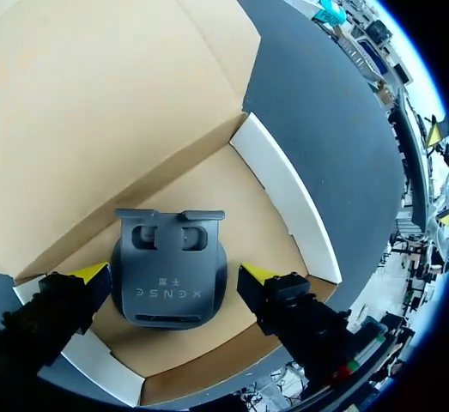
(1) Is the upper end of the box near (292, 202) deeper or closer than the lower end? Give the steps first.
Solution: Ends: upper (240, 122); lower (328, 289)
Axis, lower to upper (right, down, forward): x=-0.57, y=-0.80, z=-0.18
Result: Closer
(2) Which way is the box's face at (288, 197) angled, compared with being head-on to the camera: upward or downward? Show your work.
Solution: Normal (right, down, forward): x=-0.75, y=0.60, z=-0.28
Result: Down
